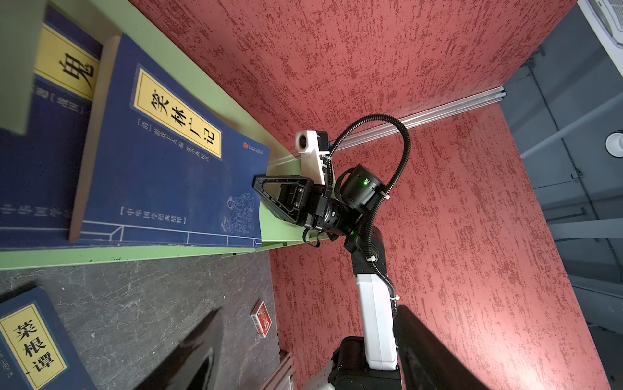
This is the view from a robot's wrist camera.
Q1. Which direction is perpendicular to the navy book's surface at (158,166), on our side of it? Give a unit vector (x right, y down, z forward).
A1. x=0.95, y=-0.14, z=-0.27

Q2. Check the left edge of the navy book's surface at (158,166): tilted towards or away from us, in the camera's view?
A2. towards us

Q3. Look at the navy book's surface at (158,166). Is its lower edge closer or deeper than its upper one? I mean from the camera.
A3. closer

